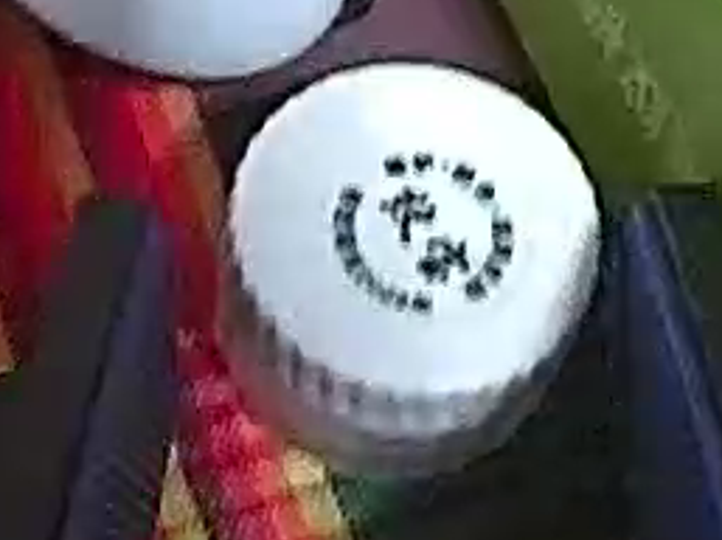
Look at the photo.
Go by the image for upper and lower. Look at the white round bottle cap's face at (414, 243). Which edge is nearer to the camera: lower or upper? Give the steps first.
Normal (right, down, forward): x=0.08, y=-0.40, z=-0.91
Result: lower
